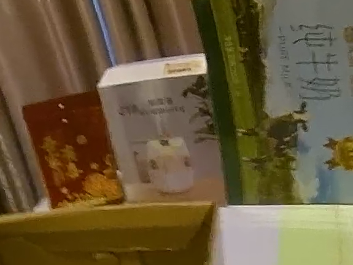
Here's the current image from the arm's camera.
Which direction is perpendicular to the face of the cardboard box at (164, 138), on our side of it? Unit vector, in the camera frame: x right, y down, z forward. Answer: x=-0.11, y=0.34, z=-0.93
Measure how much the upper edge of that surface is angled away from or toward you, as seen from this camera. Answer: 21 deg toward.
